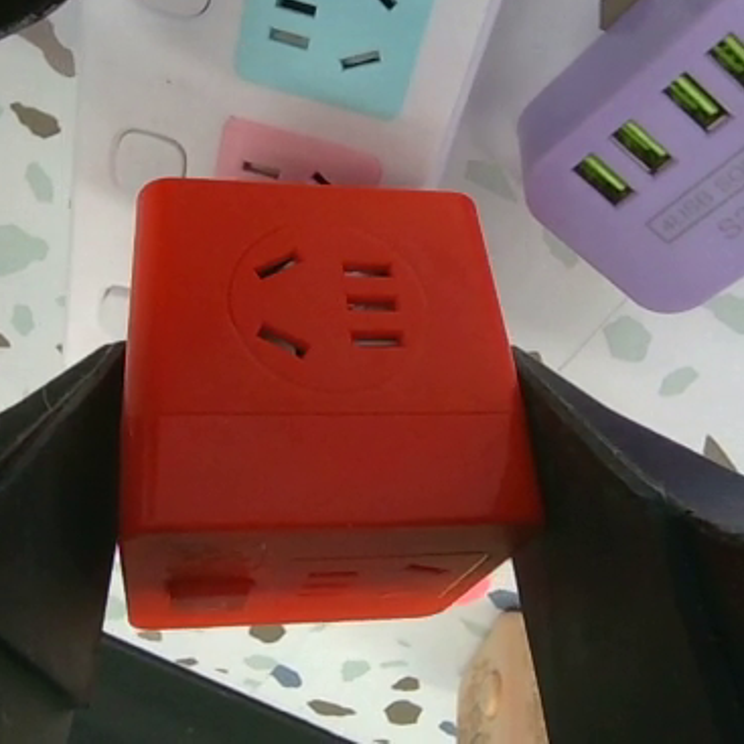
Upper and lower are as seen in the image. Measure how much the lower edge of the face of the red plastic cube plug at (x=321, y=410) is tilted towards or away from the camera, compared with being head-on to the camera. towards by 24°
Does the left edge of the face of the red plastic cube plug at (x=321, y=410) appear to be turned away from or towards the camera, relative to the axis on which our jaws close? towards
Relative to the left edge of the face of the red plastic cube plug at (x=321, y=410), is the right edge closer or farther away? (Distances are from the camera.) farther away
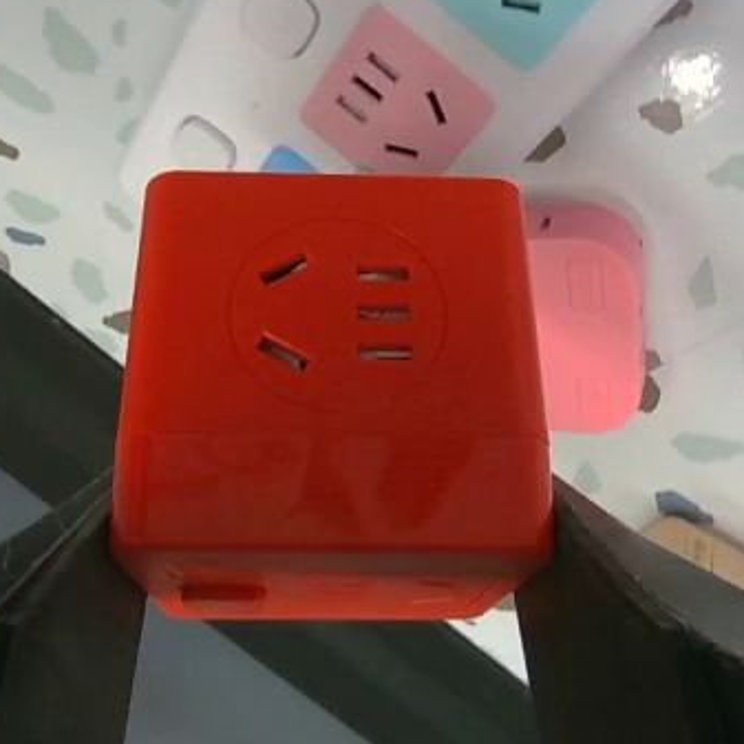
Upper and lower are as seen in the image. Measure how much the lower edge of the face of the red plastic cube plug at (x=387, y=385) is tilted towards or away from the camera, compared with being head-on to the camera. towards by 24°
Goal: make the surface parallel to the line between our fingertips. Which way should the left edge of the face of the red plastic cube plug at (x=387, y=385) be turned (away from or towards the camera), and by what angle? turn it away from the camera by 3°
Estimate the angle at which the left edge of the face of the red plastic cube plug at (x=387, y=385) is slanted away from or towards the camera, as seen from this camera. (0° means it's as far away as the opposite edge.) towards by 6°
